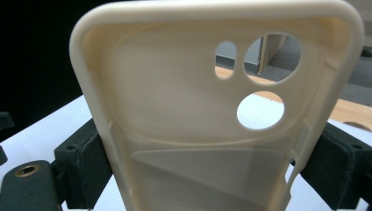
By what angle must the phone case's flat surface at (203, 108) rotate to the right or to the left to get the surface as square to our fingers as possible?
Turn it right by 1°

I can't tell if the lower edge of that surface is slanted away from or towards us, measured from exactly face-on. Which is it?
Away

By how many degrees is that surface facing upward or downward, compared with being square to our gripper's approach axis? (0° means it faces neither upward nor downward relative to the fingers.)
Down by 10°

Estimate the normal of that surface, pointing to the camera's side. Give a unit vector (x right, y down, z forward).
[-0.01, 0.47, -0.88]

